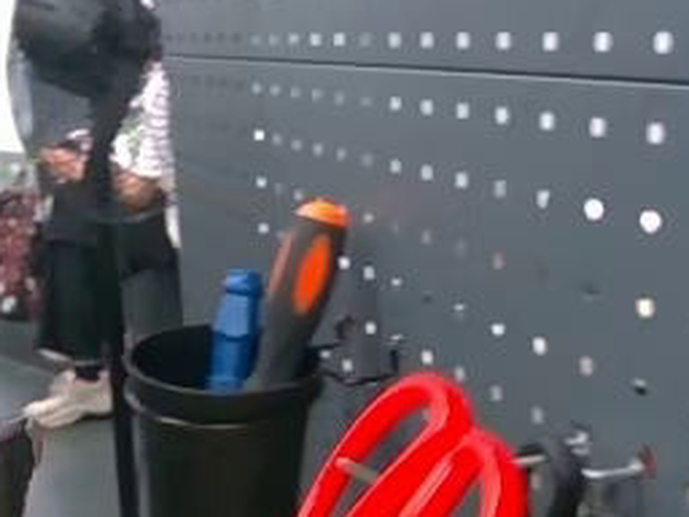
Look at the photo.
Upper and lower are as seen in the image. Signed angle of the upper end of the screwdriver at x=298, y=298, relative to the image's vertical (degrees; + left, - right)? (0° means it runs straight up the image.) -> -17
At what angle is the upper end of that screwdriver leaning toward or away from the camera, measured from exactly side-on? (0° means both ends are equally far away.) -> 0 deg
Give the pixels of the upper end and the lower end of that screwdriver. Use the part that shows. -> x=327, y=201 and x=268, y=395
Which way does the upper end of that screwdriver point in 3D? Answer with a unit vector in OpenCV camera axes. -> (0.29, -0.96, 0.04)
